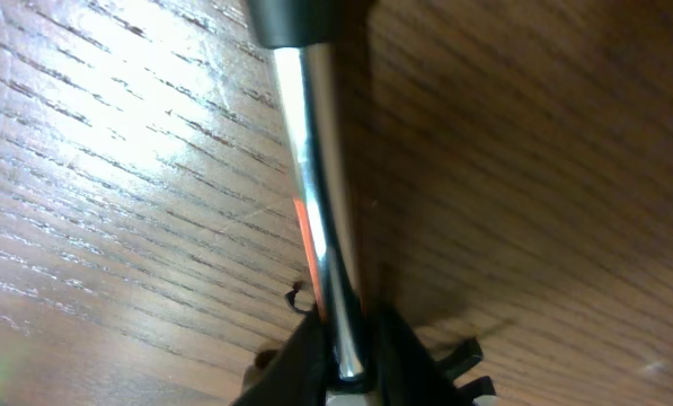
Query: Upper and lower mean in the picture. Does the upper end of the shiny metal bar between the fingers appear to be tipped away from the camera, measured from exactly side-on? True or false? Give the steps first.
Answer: Ends: upper (300, 46); lower (350, 381)
Axis, lower to upper (right, down, forward): [-0.11, -0.87, -0.47]
Result: False
